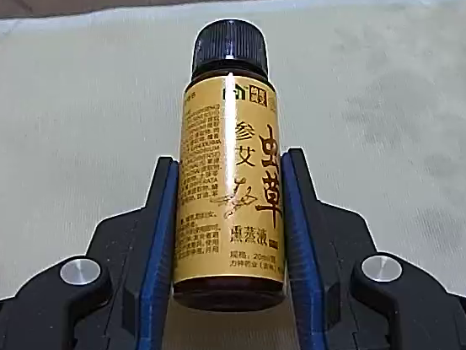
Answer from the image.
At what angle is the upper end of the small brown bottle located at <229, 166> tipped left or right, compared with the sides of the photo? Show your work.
Ends: upper <226, 19>; lower <233, 311>
Result: left by 1 degree
